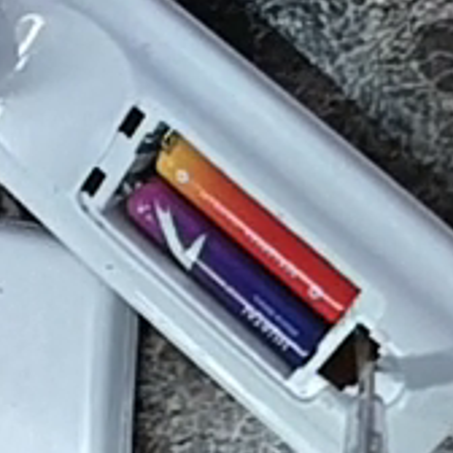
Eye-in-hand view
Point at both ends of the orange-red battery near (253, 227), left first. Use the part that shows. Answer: (160, 145) and (347, 309)
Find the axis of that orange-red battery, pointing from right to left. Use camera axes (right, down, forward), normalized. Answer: x=-0.73, y=-0.64, z=0.24
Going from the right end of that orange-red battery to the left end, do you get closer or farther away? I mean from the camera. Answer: Farther away
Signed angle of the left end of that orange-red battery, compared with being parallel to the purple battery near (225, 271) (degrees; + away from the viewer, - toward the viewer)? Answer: 1
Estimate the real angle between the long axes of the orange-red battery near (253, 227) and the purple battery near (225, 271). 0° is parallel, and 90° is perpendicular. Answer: 1 deg
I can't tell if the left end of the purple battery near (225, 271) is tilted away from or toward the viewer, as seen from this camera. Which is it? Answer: Away
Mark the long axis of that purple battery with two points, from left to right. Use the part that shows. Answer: (136, 189) and (315, 351)
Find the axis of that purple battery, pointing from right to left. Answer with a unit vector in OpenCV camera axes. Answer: x=-0.73, y=-0.65, z=0.23
